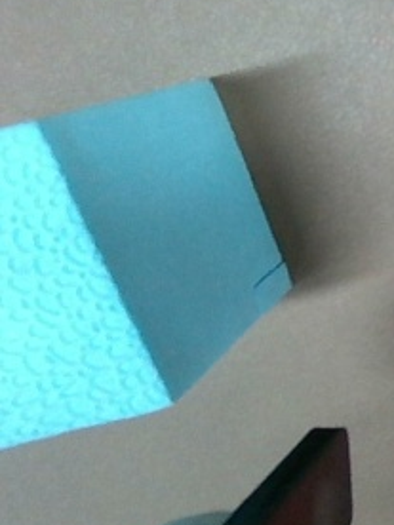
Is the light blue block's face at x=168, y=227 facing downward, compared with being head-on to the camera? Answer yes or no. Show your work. Normal (right, down, forward): (0.81, -0.23, -0.54)
Result: No.
